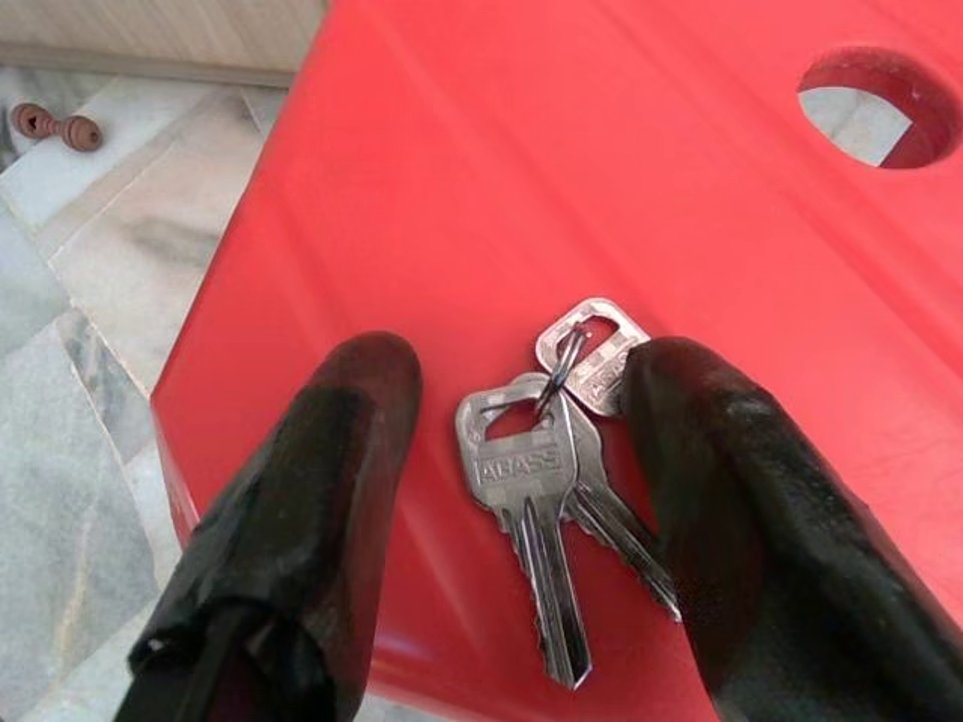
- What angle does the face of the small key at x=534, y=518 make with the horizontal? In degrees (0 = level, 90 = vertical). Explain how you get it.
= Normal (right, down, forward): [-0.07, -0.40, -0.91]
Up: [-0.11, -0.36, -0.93]
Result: 3°
